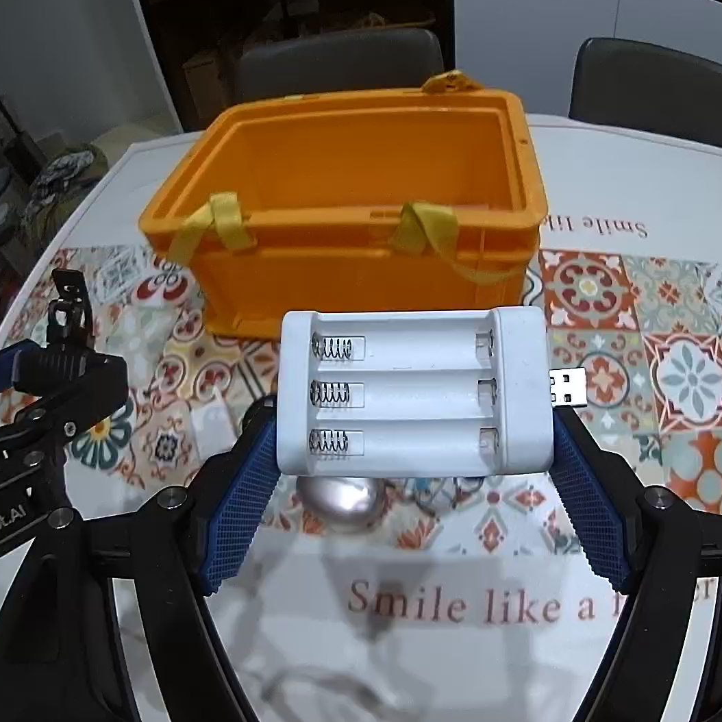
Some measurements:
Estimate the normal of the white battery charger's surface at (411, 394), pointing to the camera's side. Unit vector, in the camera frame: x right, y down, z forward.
[-0.12, -0.22, -0.97]
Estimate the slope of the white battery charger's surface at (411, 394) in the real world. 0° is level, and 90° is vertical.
17 deg.
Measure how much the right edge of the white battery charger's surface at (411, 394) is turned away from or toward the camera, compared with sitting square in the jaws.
0 deg.
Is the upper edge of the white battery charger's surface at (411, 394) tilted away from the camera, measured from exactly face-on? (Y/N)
Y
